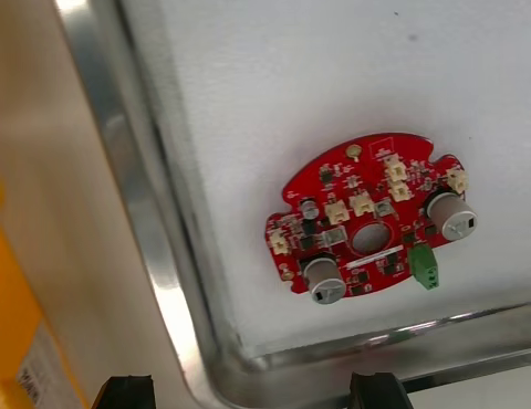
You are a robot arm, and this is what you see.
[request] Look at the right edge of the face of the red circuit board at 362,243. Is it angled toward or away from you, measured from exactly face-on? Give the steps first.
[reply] Normal (right, down, forward): (0.16, 0.58, -0.80)
Result: Away from me.
